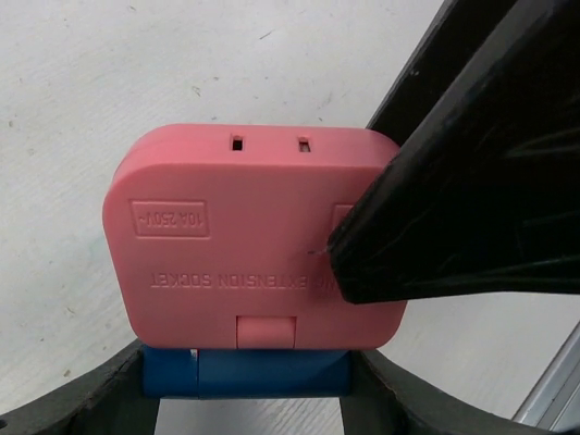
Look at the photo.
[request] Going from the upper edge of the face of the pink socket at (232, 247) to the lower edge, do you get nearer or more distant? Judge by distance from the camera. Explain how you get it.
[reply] Normal (right, down, forward): [0.06, 0.53, -0.85]
Result: more distant
